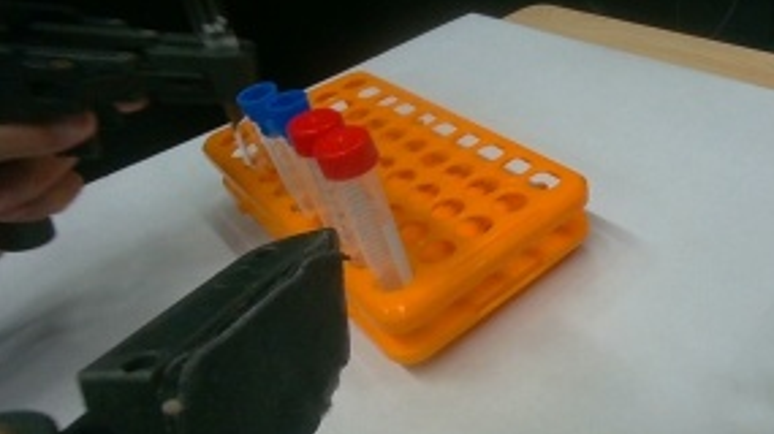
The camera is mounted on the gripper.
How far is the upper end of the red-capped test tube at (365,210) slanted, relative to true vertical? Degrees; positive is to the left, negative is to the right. 0
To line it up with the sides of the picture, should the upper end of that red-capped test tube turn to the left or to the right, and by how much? Turn it 23 degrees to the right
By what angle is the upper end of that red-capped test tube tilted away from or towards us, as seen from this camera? 40 degrees towards us
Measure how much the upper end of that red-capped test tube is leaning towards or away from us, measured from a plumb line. 6 degrees towards us
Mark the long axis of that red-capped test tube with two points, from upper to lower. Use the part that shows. (331,129) and (398,288)
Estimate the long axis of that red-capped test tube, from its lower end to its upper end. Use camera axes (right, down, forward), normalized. [-0.27, -0.71, -0.65]
